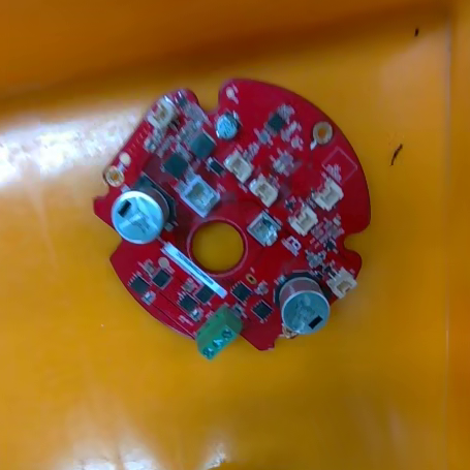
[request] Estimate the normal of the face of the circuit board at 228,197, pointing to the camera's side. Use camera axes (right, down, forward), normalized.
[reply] [-0.02, 0.22, -0.97]
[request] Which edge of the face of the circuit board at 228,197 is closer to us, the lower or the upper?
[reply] The upper edge.
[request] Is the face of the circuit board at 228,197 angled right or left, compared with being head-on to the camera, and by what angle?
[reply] Left by 2°.
